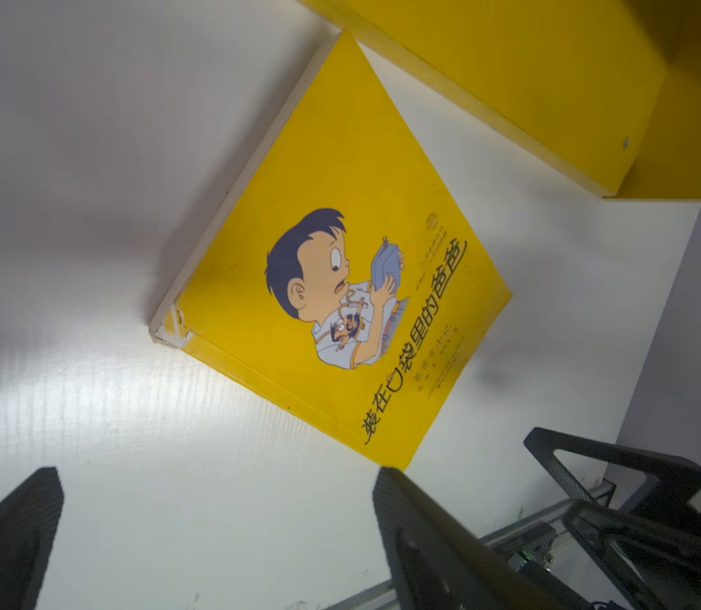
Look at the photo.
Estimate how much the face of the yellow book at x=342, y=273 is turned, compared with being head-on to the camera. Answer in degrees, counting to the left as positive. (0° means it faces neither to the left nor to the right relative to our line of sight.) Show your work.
Normal (right, down, forward): x=0.71, y=0.26, z=-0.66
Result: -45
